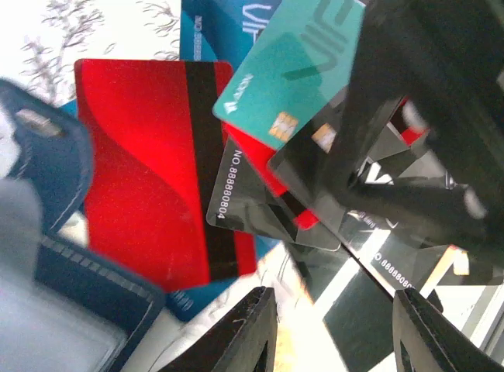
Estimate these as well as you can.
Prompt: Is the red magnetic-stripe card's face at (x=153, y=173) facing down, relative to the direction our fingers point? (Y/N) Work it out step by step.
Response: Normal (right, down, forward): [0.13, -0.14, -0.98]
Fingers: [0.22, -0.42, 0.88]
Result: N

